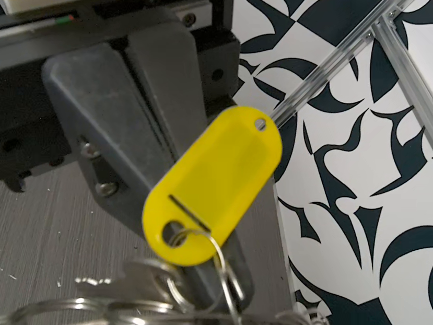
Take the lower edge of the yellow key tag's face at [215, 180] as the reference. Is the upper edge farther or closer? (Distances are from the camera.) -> Farther
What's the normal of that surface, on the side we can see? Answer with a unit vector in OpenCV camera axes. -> [0.26, -0.27, -0.92]
